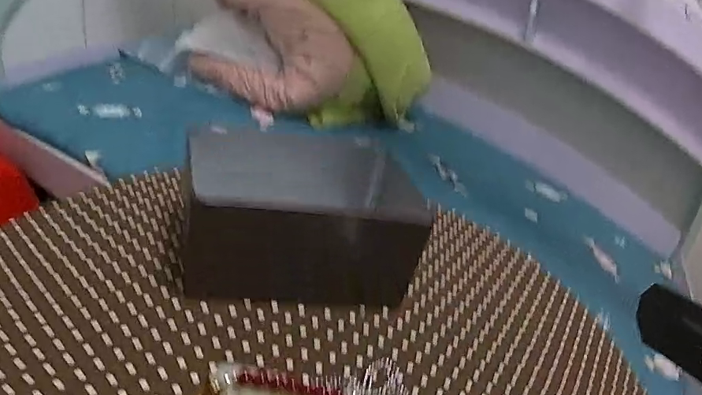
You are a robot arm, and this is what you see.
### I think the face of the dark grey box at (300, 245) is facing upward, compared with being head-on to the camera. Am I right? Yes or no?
No.

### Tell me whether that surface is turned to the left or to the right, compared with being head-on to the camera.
To the right.

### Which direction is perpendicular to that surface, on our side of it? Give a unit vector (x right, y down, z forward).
[0.28, 0.52, -0.81]

